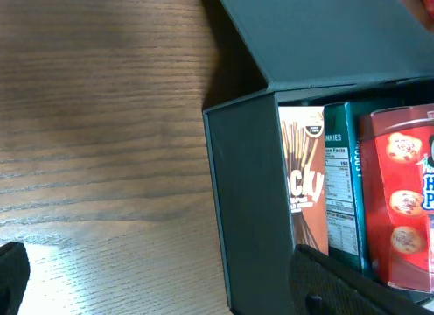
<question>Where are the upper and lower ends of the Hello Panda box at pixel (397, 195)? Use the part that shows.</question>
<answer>(394, 108) and (401, 288)</answer>
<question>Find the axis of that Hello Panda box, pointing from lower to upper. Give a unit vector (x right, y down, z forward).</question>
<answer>(-0.05, -1.00, -0.03)</answer>
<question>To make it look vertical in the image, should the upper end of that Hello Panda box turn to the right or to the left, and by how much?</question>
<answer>Turn it 2 degrees right</answer>
